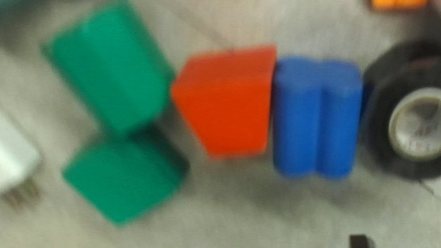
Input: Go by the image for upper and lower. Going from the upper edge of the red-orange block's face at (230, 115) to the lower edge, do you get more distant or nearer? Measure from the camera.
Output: more distant
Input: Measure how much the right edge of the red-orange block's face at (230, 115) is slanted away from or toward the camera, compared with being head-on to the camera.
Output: toward the camera by 8°
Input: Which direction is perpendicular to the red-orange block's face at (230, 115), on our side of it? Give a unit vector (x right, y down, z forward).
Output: x=-0.13, y=0.47, z=-0.87
